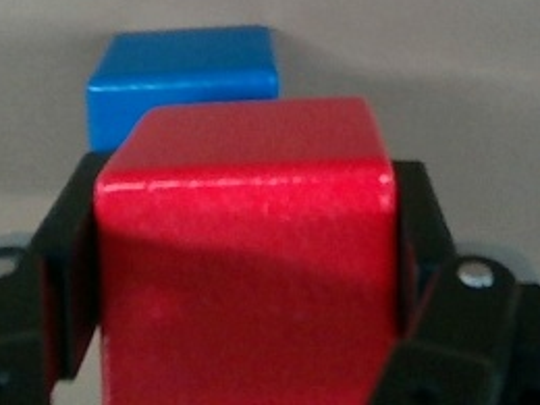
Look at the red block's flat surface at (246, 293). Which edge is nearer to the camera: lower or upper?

The upper edge.

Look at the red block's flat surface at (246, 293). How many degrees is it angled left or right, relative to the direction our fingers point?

1° right.

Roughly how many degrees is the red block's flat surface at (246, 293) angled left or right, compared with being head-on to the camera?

3° left.

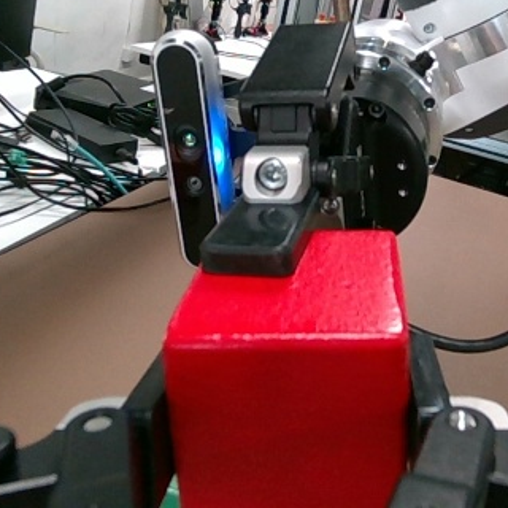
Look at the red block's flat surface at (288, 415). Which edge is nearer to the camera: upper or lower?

The upper edge.

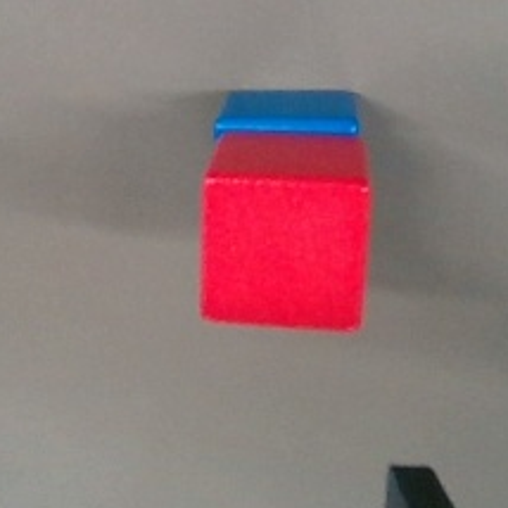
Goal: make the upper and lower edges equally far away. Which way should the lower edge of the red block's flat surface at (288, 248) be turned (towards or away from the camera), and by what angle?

Turn it 20° towards the camera.

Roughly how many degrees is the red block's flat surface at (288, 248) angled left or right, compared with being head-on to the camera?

3° left.

